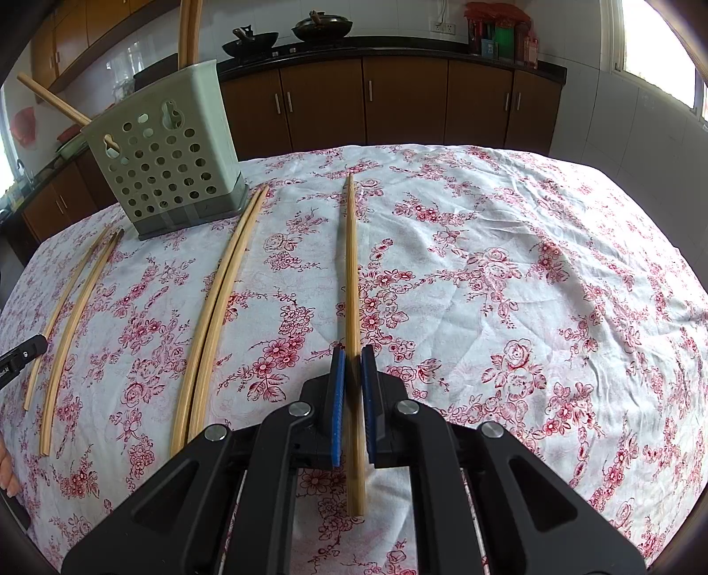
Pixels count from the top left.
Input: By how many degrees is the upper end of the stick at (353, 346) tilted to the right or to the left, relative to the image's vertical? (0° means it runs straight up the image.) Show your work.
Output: Ends: upper (350, 173); lower (356, 516)
Result: Left by 1 degree
